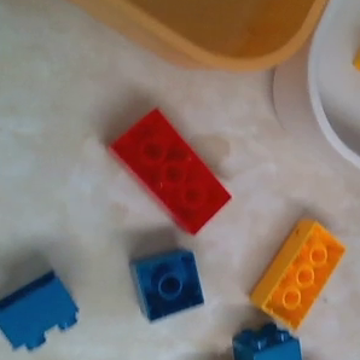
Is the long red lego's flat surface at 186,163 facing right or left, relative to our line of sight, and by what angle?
16° right
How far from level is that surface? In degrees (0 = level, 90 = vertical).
1°
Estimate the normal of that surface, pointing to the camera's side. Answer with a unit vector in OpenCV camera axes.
(0.27, 0.02, -0.96)
